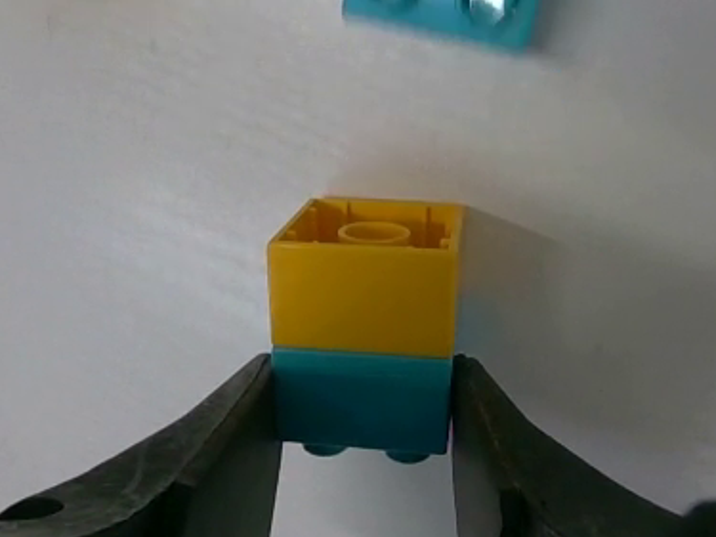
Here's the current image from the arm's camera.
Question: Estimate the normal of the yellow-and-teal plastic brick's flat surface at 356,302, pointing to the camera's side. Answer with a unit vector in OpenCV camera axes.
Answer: [-0.18, 0.34, -0.92]

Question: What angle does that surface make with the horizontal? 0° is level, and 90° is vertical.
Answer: 6 degrees

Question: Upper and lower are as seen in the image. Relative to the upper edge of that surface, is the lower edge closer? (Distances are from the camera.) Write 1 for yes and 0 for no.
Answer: 0

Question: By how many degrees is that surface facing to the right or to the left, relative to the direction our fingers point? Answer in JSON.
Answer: {"direction": "left", "degrees": 9}

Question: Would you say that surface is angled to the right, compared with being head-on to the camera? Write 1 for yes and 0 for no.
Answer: 0

